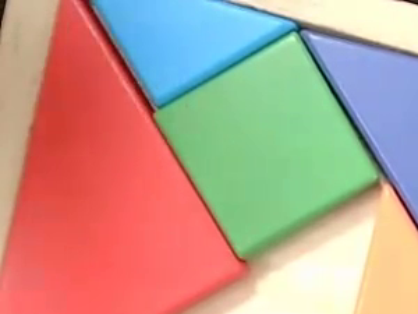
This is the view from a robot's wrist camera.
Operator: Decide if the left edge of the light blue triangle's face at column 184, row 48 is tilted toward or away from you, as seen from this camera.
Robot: Away.
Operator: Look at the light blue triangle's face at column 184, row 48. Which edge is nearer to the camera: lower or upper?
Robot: Lower.
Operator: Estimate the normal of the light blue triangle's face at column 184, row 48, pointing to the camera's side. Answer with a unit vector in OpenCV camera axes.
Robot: x=-0.31, y=-0.20, z=-0.93
